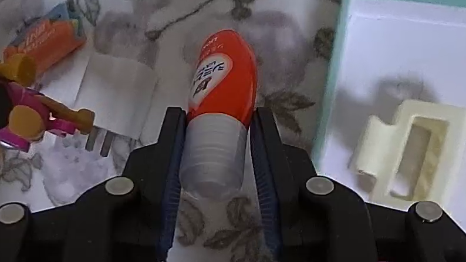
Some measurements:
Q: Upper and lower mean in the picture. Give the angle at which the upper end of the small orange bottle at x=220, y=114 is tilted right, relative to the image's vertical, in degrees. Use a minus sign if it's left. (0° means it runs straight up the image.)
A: 9
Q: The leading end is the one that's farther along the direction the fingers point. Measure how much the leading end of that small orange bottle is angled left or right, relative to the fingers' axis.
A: 9 degrees right.
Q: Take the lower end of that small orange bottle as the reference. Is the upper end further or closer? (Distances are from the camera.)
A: Further.
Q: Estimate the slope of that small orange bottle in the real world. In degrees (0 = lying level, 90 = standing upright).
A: 21 degrees.
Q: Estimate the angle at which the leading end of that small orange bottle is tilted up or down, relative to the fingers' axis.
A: 27 degrees up.
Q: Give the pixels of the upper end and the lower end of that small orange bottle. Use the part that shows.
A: x=233, y=30 and x=206, y=198
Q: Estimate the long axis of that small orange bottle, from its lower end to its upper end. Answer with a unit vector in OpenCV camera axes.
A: (0.11, -0.85, 0.52)
